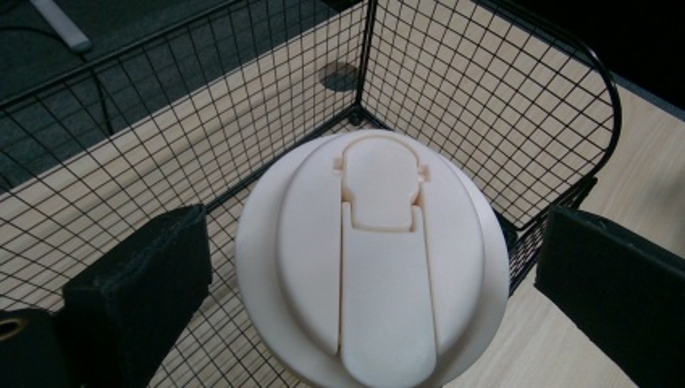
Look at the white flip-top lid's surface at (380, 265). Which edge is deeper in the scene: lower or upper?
upper

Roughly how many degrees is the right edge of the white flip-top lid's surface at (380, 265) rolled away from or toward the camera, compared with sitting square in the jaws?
away by 4°

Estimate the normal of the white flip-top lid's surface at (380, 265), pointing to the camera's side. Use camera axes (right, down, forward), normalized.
x=0.07, y=-0.50, z=-0.86

